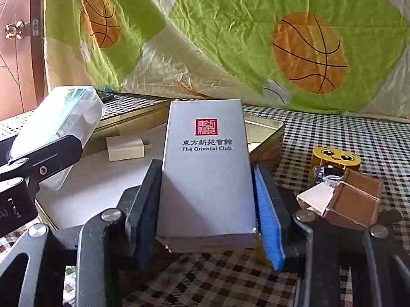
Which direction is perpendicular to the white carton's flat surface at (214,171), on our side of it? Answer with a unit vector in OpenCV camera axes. [-0.07, -0.55, -0.83]
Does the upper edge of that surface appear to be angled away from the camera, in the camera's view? yes
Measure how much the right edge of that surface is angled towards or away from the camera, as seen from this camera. 3° towards
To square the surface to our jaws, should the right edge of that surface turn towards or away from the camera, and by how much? turn it 4° away from the camera
